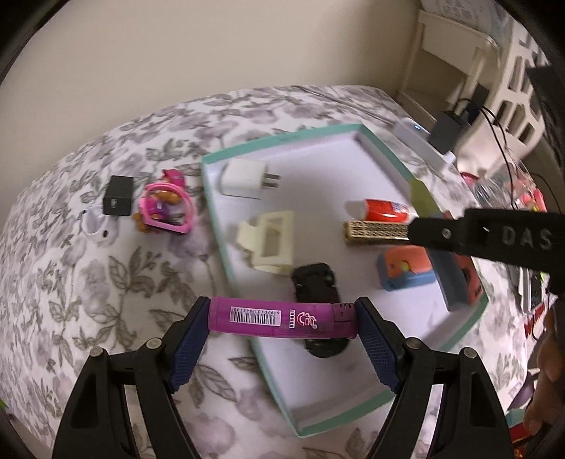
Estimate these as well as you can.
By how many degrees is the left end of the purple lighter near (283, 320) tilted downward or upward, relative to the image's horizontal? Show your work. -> Ends: left (208, 311); right (357, 322)
Result: 4 degrees upward
